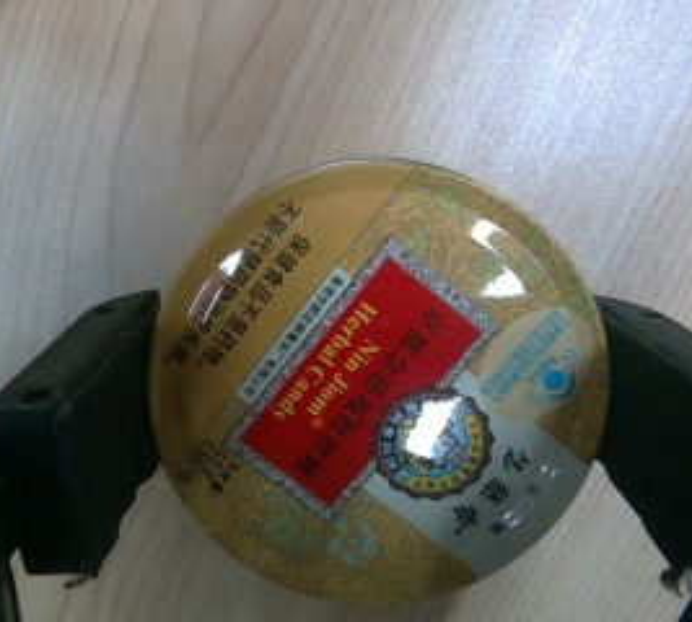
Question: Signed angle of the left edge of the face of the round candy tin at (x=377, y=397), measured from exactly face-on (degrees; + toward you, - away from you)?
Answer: 4

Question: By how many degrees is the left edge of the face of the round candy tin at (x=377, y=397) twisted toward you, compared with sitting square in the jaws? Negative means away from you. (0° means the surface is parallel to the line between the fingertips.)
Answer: -2

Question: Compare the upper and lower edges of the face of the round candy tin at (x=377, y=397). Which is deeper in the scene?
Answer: the lower edge

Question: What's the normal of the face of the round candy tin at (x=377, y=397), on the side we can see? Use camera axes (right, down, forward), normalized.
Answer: x=0.02, y=0.16, z=-0.99

